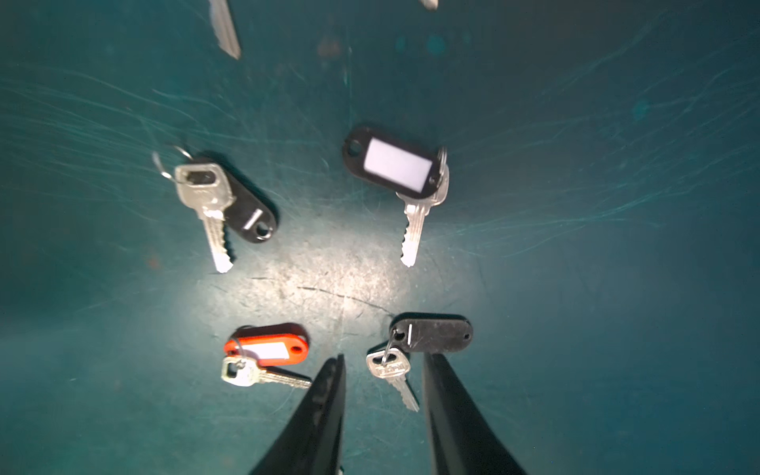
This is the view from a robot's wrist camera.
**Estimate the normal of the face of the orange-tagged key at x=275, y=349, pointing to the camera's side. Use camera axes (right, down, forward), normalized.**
[0.02, 0.46, -0.89]

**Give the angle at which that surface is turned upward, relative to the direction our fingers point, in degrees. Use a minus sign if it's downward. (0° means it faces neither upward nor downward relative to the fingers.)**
0

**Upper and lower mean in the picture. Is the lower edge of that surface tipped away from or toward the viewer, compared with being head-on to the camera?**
Away from the viewer.

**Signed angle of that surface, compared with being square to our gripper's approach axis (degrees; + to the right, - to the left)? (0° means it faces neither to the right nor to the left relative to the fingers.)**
1

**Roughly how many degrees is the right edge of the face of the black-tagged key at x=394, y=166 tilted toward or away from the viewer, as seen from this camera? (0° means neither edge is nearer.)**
5° away from the viewer.

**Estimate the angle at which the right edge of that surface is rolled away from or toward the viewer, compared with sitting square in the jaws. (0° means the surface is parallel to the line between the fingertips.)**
2° away from the viewer.

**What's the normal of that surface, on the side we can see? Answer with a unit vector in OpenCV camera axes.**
[0.03, 0.32, -0.95]

